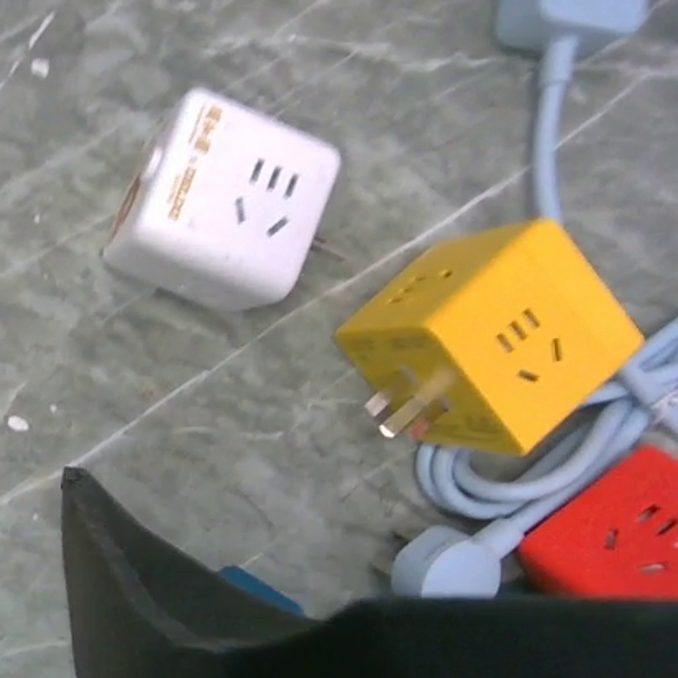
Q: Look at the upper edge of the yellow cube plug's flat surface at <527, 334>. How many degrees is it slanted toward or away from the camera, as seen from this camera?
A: 3 degrees away
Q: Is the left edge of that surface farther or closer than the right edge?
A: closer
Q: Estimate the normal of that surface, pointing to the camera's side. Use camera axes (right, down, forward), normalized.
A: (0.50, -0.04, -0.86)
